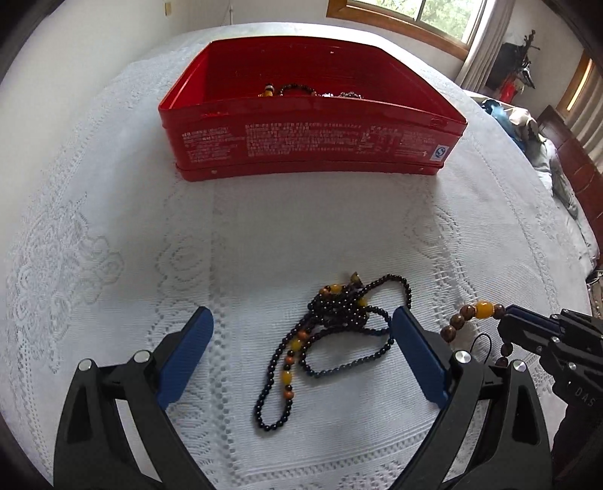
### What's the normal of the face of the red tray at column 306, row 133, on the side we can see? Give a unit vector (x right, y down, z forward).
(0.14, 0.87, -0.47)

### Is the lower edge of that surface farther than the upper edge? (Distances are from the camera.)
yep

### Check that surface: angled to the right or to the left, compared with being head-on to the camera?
to the right

